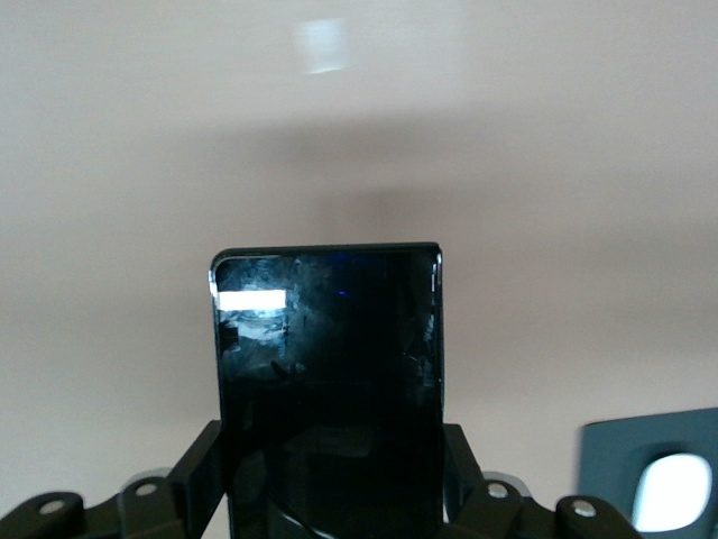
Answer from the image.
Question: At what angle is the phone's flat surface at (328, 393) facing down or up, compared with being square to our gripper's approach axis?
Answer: 1 degree down.

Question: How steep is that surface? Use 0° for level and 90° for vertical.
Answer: 19 degrees.

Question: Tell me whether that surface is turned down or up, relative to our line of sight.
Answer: Down.

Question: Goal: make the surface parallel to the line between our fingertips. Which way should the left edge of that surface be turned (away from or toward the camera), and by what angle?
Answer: Turn it 1 degree toward the camera.

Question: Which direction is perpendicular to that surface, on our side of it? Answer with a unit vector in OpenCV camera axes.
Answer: [-0.02, 0.09, -1.00]

